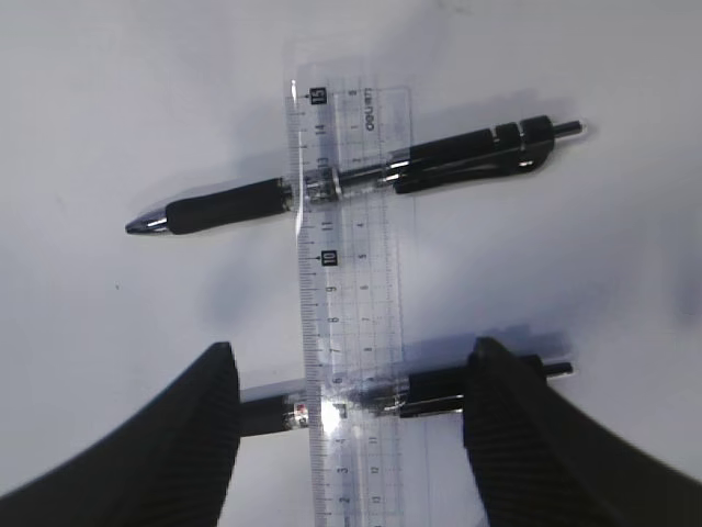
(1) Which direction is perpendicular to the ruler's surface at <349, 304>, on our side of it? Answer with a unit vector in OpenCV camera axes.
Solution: [-0.11, 0.15, -0.98]
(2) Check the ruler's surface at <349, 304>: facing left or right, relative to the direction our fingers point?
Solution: Left
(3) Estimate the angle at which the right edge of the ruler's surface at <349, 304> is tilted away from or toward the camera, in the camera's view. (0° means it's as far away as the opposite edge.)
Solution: Toward by 7°
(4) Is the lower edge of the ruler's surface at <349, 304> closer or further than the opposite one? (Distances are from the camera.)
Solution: Further
